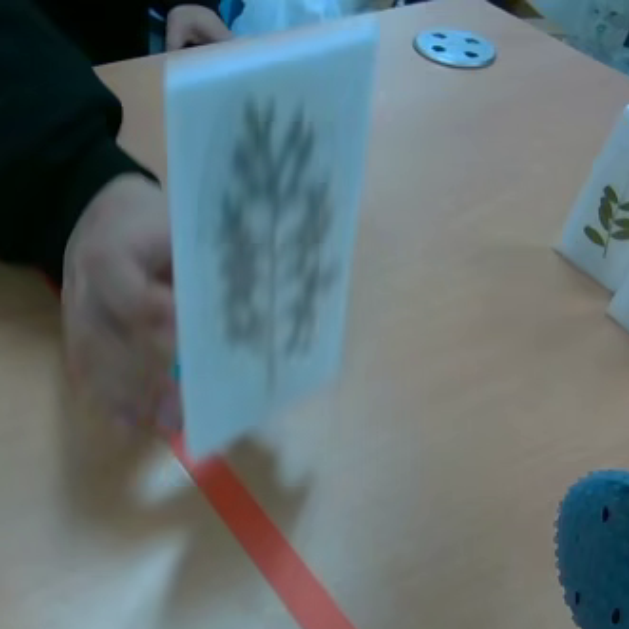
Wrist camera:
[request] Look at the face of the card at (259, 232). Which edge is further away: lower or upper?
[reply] The lower edge
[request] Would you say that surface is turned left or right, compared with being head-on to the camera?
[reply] Right
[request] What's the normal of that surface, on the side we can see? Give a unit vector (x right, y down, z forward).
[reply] x=0.71, y=0.41, z=-0.57
